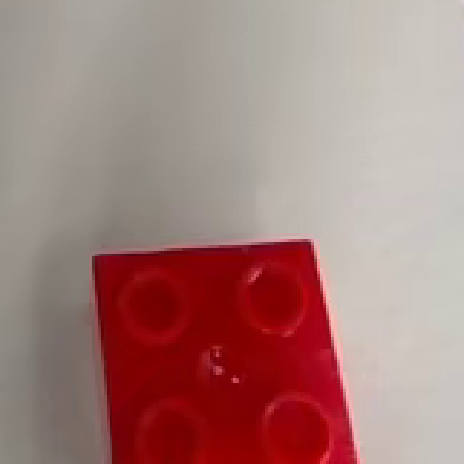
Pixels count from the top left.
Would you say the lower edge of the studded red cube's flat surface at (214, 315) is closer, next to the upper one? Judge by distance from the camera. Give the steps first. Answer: Normal (right, down, forward): [0.17, -0.20, -0.96]
Result: Yep
